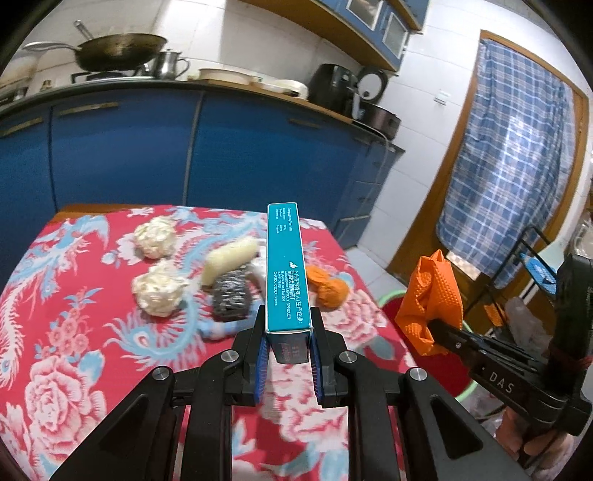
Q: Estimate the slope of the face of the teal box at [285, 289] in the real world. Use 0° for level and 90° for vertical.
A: 27 degrees
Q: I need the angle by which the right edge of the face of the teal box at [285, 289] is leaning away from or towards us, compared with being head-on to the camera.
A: towards us by 8 degrees
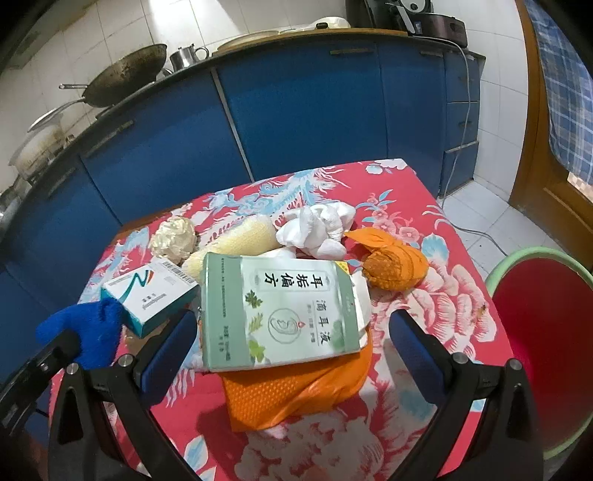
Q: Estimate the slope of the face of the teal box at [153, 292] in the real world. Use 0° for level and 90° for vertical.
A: 32 degrees
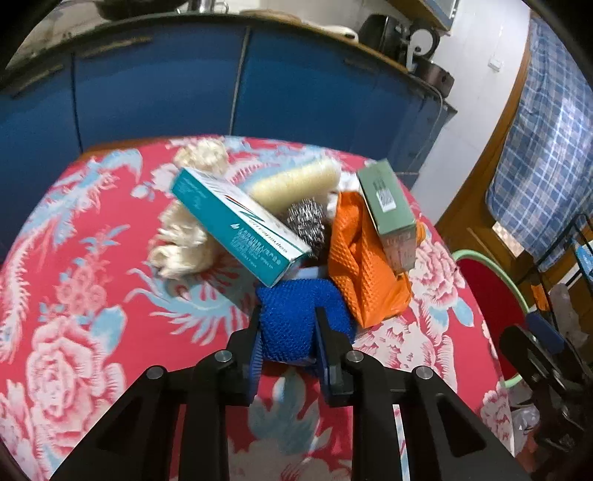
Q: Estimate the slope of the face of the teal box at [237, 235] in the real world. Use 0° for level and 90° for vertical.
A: 55 degrees
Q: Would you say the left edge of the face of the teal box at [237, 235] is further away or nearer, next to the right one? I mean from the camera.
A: further away
